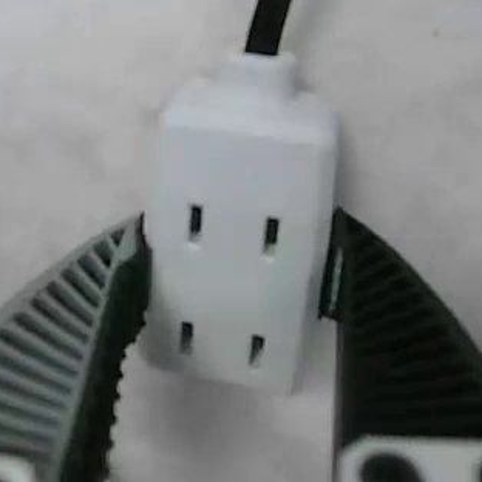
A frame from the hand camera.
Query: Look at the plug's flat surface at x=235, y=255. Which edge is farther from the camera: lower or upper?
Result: Lower
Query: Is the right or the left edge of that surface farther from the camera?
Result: Left
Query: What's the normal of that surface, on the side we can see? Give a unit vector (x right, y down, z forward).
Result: (-0.15, 0.43, -0.89)
